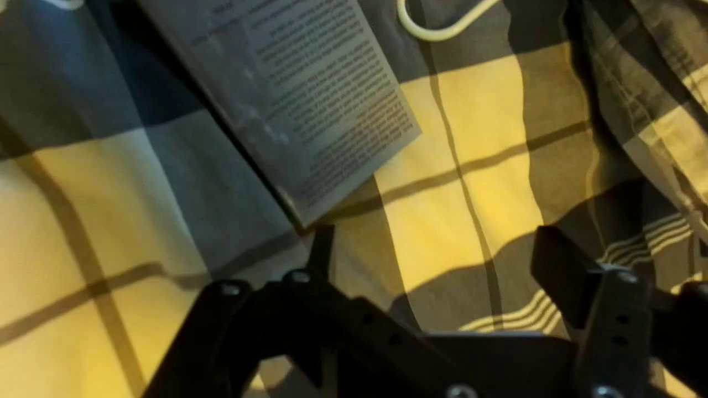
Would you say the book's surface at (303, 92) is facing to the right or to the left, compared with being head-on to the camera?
right
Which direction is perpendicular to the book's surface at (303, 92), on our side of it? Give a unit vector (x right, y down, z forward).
(0.56, 0.16, -0.82)
